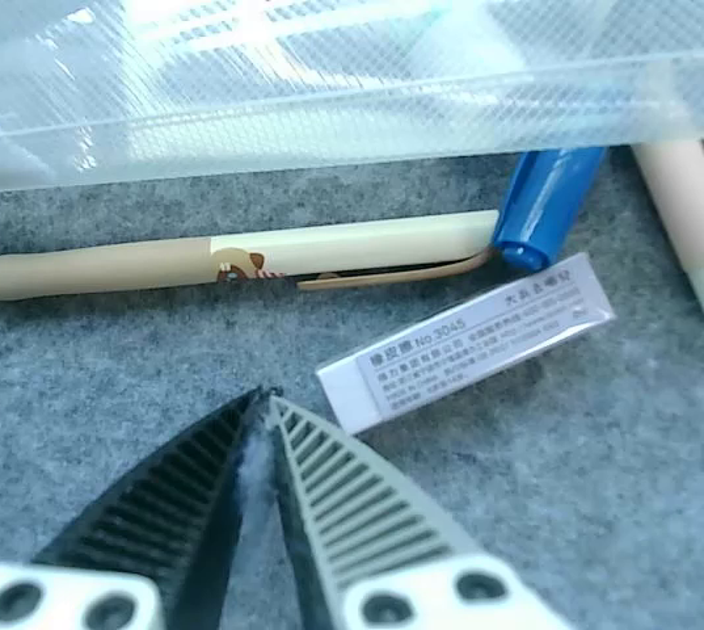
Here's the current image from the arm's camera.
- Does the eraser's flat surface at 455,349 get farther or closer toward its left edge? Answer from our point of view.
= Closer.
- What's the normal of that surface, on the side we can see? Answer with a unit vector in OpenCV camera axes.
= (0.15, -0.06, -0.99)
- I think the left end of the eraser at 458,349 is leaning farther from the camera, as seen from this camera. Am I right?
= Nope.
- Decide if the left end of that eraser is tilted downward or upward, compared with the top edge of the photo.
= Down.
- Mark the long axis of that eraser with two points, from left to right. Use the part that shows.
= 331,409 and 601,281
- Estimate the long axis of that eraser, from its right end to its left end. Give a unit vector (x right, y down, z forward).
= (-0.90, 0.42, -0.15)
